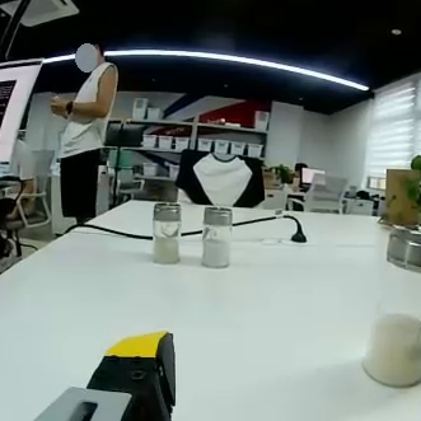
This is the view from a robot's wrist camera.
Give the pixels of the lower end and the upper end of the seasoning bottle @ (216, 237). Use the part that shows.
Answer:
(215, 267) and (218, 207)
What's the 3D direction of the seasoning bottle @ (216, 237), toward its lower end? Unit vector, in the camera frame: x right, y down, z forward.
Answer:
x=-0.07, y=0.99, z=0.10
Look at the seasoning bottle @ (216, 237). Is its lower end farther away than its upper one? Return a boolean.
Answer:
True
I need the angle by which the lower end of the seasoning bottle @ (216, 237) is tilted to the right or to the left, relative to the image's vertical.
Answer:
To the left by 3 degrees.
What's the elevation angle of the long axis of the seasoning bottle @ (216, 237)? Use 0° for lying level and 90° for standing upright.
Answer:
88 degrees.
